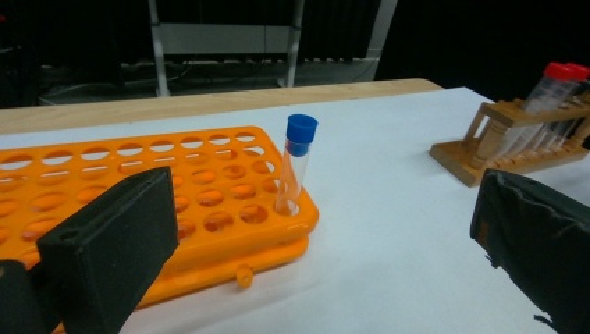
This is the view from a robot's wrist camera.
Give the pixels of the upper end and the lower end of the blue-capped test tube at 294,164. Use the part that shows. 305,114 and 283,215
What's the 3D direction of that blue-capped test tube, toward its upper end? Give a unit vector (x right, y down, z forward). [0.16, -0.76, -0.63]
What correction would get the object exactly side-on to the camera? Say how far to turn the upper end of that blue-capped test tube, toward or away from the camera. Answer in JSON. {"turn": "away", "degrees": 40}
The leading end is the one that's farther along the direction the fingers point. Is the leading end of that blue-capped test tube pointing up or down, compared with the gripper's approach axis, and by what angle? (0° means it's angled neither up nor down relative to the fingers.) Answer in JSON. {"direction": "down", "degrees": 67}
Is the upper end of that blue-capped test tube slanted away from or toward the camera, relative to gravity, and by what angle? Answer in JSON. {"direction": "toward", "degrees": 2}
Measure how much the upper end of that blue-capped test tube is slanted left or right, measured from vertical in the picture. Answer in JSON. {"direction": "right", "degrees": 12}
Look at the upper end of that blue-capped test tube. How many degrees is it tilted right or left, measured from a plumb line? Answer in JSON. {"direction": "right", "degrees": 2}
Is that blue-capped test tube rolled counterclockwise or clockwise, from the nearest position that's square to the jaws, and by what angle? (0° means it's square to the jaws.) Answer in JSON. {"direction": "clockwise", "degrees": 10}
